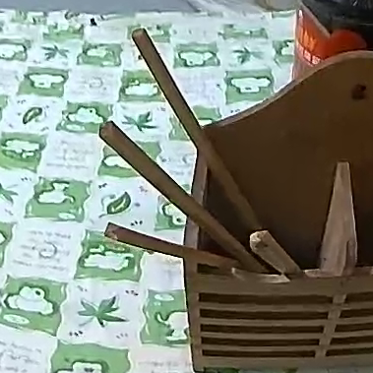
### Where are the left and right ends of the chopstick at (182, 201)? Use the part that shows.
(103, 125) and (265, 272)

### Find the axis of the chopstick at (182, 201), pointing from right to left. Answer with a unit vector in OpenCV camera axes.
[-0.49, -0.50, -0.71]

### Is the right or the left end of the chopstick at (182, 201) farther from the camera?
The right end.

